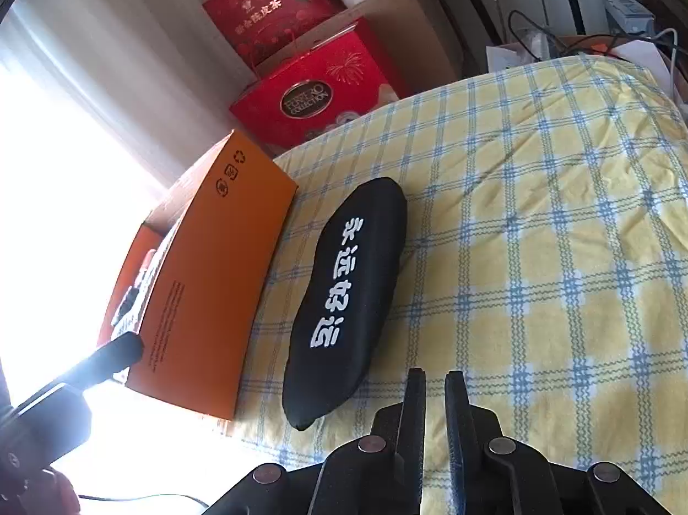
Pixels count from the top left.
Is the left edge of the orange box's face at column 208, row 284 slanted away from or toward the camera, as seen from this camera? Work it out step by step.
Normal (right, down, forward): x=0.78, y=-0.18, z=-0.60
Result: toward
